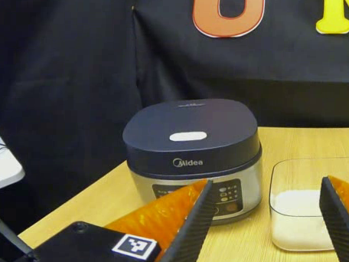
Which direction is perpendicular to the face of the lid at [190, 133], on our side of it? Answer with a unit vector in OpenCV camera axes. [-0.15, -0.89, -0.42]
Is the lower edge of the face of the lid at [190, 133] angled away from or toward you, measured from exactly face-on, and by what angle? toward me by 63 degrees
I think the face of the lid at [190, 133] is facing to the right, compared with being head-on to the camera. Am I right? no
